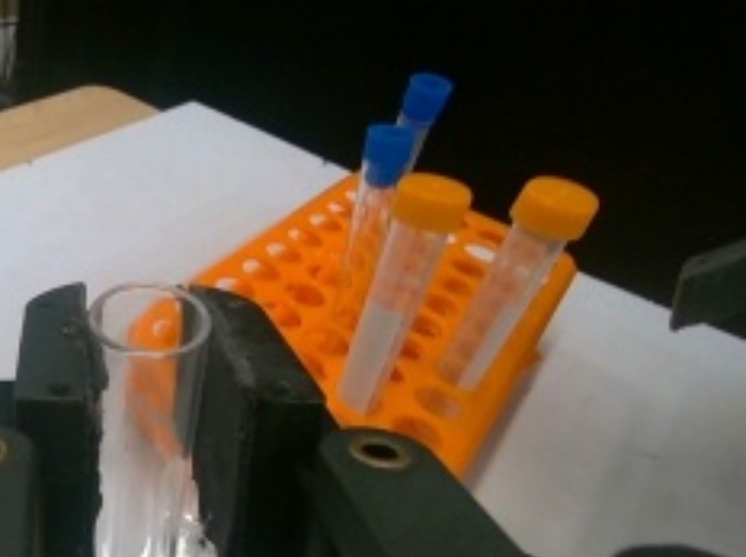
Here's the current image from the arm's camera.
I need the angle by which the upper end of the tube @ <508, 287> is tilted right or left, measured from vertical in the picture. right by 31 degrees
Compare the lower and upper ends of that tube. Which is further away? lower
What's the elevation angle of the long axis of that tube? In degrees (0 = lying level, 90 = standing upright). 83 degrees
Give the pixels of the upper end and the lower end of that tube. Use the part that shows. <571, 181> and <451, 383>
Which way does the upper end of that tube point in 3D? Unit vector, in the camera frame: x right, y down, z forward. (0.28, -0.77, -0.58)
